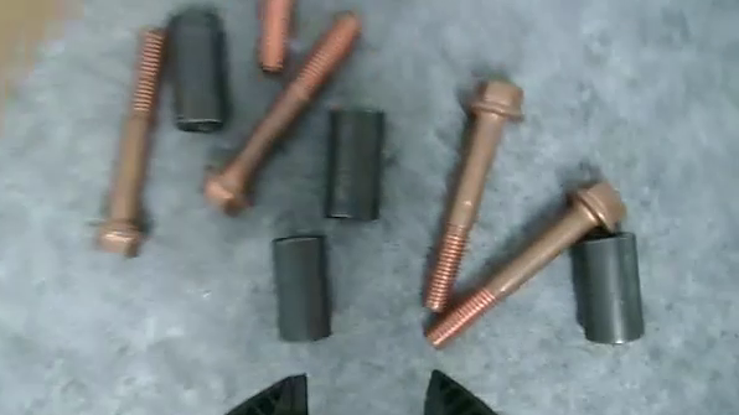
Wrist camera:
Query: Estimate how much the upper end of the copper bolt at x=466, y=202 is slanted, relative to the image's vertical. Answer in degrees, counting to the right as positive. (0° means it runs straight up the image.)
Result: 17
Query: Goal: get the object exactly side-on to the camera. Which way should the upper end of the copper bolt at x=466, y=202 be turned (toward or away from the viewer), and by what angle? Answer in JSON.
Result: {"turn": "none", "degrees": 0}
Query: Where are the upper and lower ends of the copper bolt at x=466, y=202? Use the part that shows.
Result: x=502, y=81 and x=433, y=311
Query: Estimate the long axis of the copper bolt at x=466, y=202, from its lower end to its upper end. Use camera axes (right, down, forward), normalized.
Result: x=0.25, y=-0.97, z=-0.05
